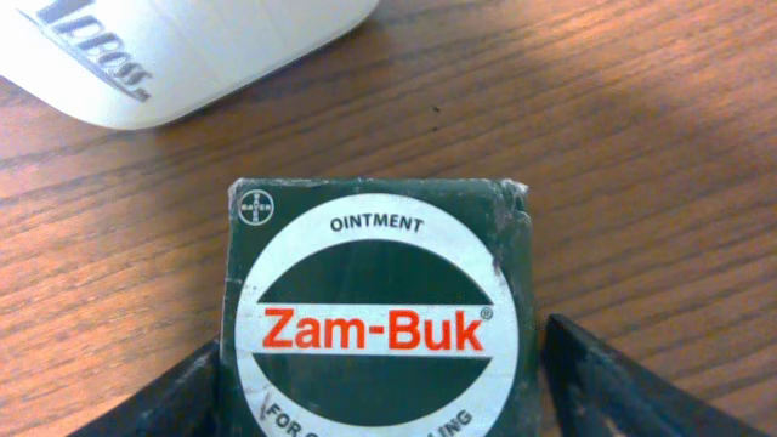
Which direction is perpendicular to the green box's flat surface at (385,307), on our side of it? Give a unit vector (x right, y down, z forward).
x=-0.03, y=-0.15, z=-0.99
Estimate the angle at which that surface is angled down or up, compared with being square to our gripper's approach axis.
up by 34 degrees
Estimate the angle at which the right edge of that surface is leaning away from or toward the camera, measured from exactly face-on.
toward by 2 degrees
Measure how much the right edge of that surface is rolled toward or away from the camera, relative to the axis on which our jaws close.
toward by 2 degrees
